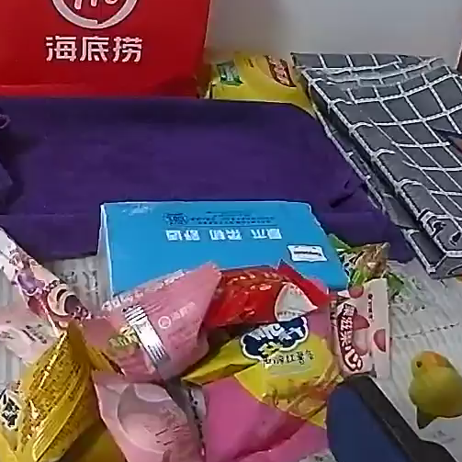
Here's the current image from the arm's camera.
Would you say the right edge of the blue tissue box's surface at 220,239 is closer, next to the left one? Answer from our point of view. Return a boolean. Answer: false
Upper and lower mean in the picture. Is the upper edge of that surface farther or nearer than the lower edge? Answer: farther
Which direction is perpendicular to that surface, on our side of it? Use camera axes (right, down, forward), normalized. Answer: (0.19, -0.74, -0.65)
